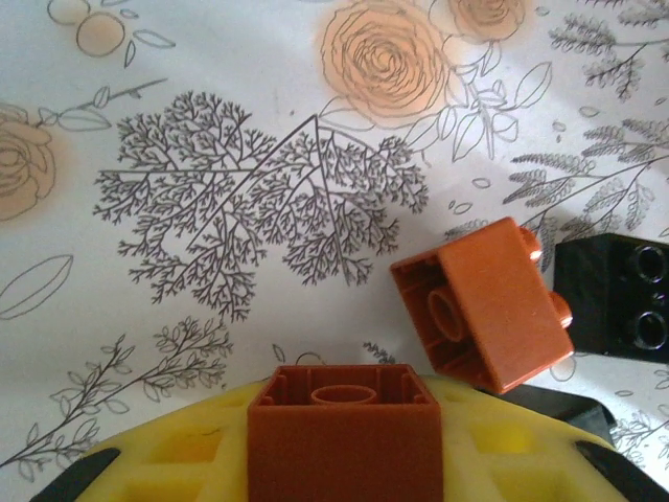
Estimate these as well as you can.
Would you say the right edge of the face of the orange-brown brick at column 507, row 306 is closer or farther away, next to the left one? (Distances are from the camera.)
Farther away.
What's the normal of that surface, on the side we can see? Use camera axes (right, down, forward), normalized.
x=0.15, y=-0.14, z=-0.98
